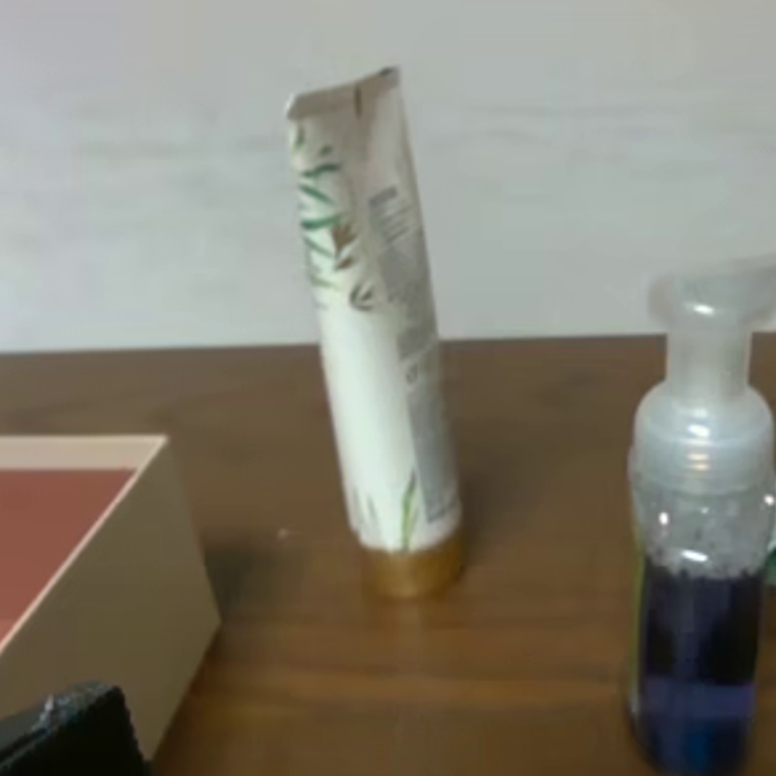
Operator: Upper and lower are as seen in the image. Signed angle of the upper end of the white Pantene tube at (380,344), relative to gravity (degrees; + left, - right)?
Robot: 2
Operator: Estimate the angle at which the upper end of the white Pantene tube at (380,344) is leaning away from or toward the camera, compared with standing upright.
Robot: 3 degrees away
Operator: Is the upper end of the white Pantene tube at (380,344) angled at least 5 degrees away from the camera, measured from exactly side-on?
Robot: no
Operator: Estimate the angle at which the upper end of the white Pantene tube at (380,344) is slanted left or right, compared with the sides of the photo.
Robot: 9 degrees left
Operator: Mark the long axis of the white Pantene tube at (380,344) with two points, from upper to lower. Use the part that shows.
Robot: (338,74) and (420,594)
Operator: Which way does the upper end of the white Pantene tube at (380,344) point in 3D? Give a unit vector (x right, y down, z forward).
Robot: x=-0.14, y=-0.91, z=-0.39
